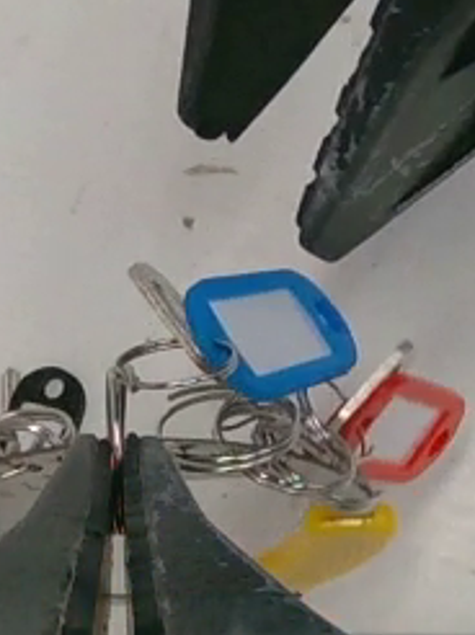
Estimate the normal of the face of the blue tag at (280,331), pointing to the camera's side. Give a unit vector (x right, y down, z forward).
(0.45, -0.60, -0.66)
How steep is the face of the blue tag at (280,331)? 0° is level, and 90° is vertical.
49 deg
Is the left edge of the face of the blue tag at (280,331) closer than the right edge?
Yes
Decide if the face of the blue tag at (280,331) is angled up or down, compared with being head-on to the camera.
Up
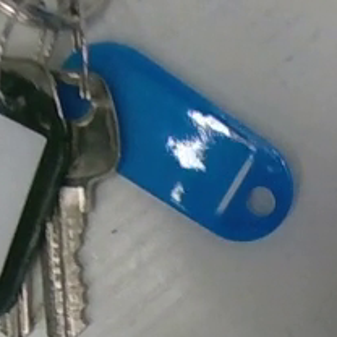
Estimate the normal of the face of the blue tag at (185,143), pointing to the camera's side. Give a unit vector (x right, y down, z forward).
(-0.13, -0.10, -0.99)
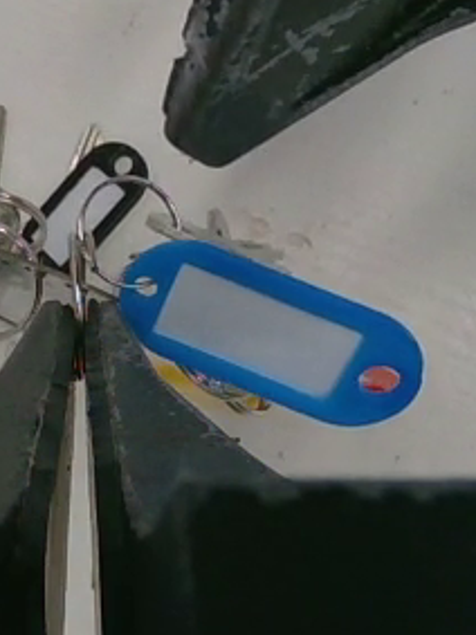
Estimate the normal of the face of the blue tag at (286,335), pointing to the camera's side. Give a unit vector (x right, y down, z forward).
(0.04, 0.34, -0.94)
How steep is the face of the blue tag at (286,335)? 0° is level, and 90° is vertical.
30 deg
